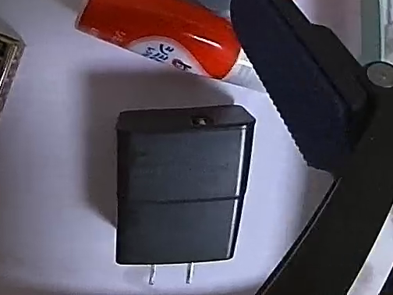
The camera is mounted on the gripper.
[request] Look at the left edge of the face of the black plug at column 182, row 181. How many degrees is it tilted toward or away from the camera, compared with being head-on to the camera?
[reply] toward by 2°
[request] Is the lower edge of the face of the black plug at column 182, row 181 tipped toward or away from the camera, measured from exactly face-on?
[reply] away
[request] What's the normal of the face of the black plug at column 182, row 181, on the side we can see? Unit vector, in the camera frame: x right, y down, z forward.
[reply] x=0.07, y=0.30, z=-0.95
